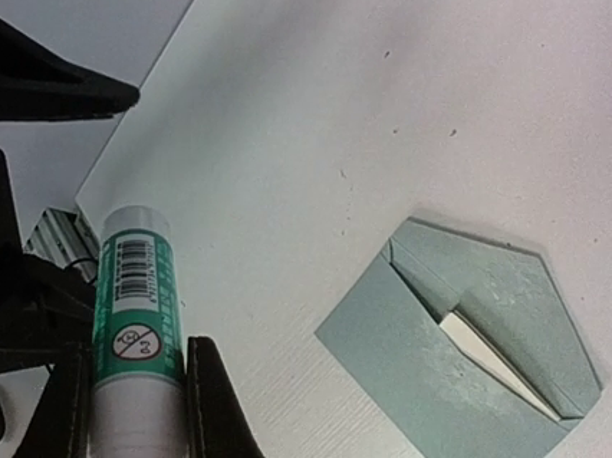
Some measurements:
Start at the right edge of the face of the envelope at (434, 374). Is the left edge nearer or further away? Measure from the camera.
Further away

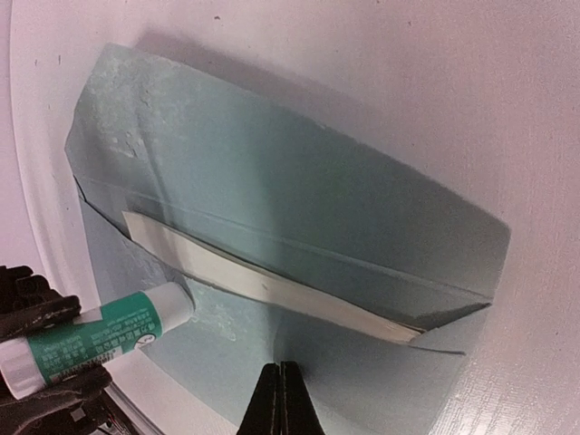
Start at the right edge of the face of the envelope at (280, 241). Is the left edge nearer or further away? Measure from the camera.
Further away

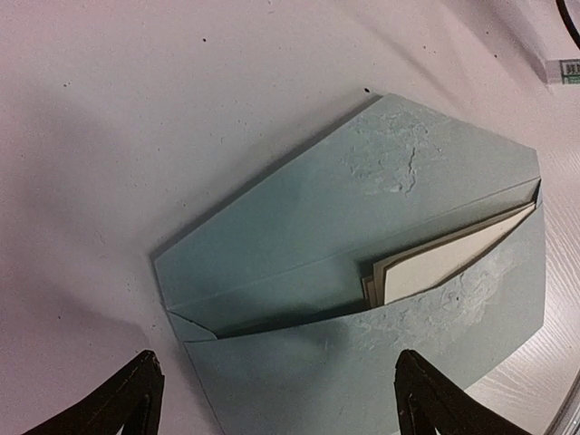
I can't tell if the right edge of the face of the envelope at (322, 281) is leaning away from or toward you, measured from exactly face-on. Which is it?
Away

